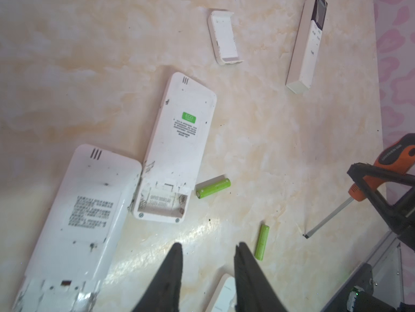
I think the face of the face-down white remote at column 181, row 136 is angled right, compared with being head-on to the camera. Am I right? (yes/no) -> yes
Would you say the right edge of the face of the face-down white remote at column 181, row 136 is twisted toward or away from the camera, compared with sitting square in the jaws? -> away from the camera
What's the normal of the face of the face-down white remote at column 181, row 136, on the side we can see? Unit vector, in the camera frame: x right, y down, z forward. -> x=0.49, y=0.03, z=-0.87
